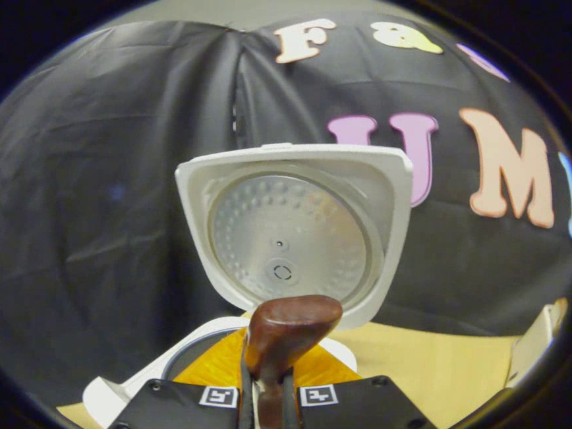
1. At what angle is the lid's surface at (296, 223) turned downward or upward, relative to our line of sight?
Downward by 25 deg.
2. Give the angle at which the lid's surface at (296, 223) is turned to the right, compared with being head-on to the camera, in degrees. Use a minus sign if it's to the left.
-22
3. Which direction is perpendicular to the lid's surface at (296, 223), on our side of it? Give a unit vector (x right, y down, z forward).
(-0.39, 0.36, -0.85)
